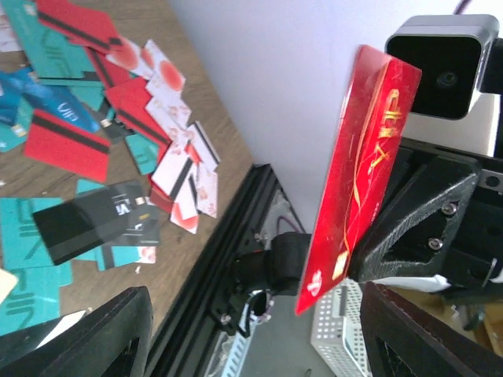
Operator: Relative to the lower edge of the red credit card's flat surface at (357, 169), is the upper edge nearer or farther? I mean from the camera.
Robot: Nearer
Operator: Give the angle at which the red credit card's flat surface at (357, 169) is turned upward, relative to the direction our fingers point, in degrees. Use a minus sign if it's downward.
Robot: -3
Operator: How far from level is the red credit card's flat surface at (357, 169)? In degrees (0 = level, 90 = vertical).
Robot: 35°
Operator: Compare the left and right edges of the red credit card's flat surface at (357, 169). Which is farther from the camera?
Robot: Right
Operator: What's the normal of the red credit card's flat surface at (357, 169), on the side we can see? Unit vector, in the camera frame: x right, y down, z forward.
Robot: [0.70, 0.31, -0.64]
